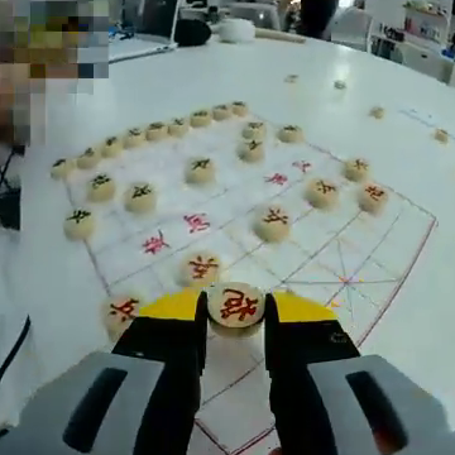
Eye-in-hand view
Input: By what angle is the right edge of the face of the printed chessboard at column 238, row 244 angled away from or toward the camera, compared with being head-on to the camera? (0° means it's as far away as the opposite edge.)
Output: 2 degrees away from the camera
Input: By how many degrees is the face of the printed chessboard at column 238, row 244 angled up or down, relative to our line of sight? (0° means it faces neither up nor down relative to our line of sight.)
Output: 38 degrees up
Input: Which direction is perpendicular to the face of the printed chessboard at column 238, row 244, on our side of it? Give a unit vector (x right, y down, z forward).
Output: (0.01, -0.66, -0.75)
